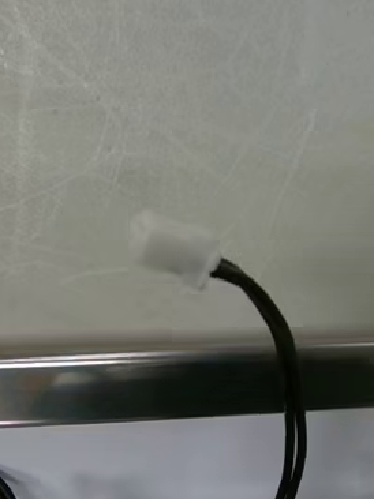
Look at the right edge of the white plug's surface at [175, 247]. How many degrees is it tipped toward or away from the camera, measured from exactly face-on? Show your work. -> Normal (right, down, forward): x=-0.06, y=0.09, z=-0.99
Result: toward by 4 degrees
